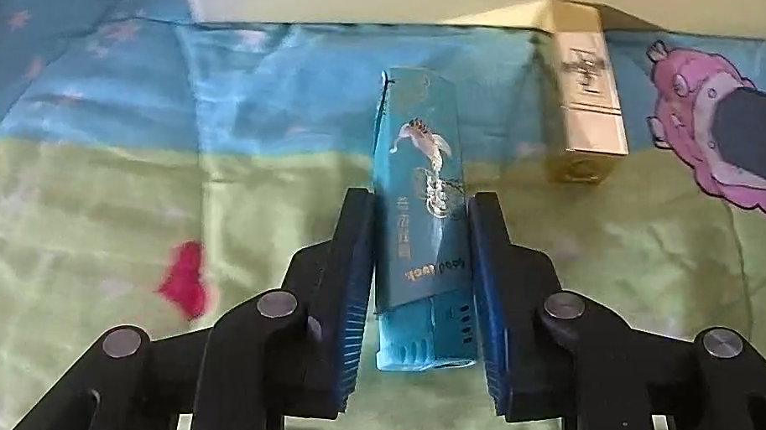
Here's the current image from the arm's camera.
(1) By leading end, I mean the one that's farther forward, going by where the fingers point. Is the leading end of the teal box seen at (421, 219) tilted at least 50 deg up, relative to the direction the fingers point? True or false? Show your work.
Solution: Ends: upper (415, 67); lower (427, 370)
Axis, lower to upper (right, down, forward): x=0.01, y=-0.87, z=0.49
Fingers: x=0.06, y=-0.52, z=0.85
Result: false
